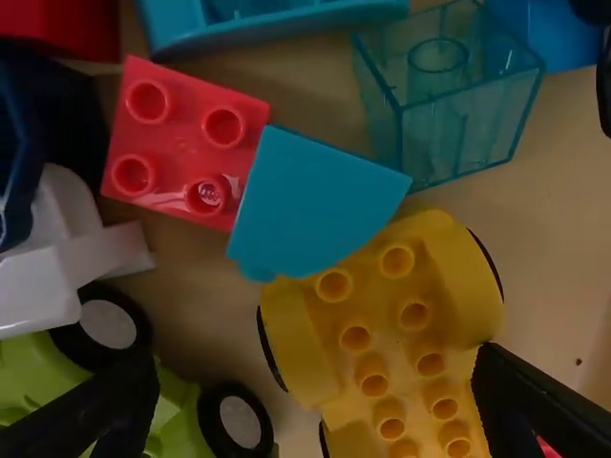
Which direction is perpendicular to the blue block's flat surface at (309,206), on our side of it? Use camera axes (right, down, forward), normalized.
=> [0.02, 0.32, -0.95]
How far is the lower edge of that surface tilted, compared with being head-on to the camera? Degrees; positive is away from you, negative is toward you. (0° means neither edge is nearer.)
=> 15
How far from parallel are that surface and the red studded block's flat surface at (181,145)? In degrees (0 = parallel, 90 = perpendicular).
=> 6 deg
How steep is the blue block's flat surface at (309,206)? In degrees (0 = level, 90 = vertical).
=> 4 deg
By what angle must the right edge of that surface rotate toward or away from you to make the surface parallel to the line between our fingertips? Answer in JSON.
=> {"turn": "toward", "degrees": 2}
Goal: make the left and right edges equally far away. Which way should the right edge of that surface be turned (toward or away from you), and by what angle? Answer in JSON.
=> {"turn": "toward", "degrees": 2}
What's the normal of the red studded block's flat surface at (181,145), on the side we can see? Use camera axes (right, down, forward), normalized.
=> [0.03, 0.23, -0.97]
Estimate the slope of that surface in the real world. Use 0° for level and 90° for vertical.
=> 2 deg
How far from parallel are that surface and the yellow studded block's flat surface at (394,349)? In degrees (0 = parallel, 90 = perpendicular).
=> 2 deg
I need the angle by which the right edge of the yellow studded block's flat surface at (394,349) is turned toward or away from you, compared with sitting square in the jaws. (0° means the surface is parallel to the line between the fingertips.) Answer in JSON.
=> {"direction": "away", "degrees": 4}
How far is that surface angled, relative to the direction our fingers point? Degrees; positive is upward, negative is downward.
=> 11
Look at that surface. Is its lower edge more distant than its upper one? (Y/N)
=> Y
